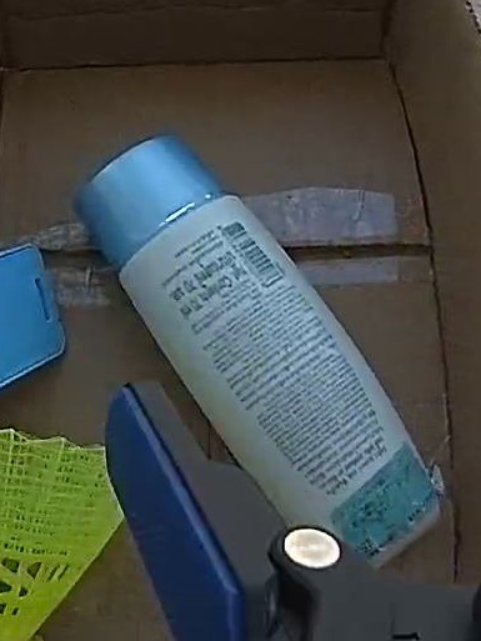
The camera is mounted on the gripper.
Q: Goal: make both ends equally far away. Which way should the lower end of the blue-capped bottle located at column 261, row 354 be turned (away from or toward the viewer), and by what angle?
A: turn it away from the viewer by 7 degrees
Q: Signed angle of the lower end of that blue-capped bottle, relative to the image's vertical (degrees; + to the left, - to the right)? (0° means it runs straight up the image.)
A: -37
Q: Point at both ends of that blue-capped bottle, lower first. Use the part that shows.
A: column 400, row 553 and column 107, row 162
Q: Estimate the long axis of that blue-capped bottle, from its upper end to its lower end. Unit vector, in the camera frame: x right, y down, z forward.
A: [0.62, 0.77, -0.17]
